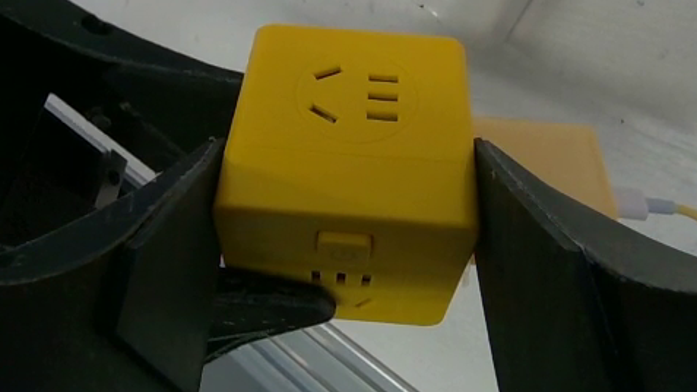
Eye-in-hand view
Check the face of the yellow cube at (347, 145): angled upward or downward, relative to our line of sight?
Upward
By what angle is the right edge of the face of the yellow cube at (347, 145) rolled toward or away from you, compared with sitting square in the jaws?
3° away from me
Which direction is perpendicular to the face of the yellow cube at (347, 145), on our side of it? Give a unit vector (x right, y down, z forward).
[0.04, -0.49, -0.87]
